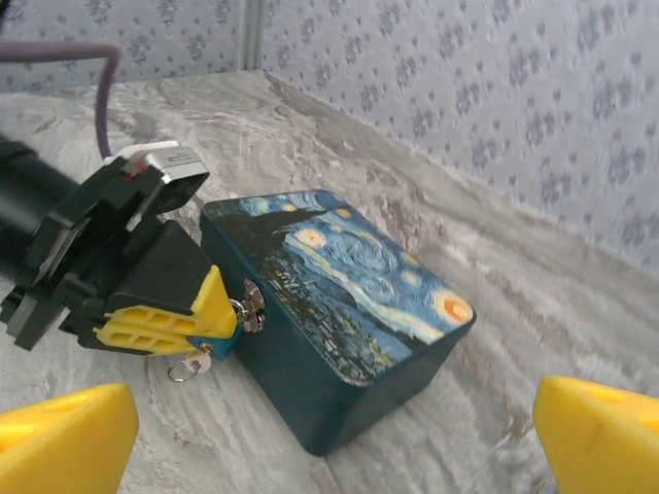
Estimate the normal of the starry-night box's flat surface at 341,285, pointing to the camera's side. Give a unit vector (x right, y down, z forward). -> x=0.28, y=-0.79, z=-0.55
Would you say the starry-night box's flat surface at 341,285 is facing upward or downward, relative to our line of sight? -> Up.
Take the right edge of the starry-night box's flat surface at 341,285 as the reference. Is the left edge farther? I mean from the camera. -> No.
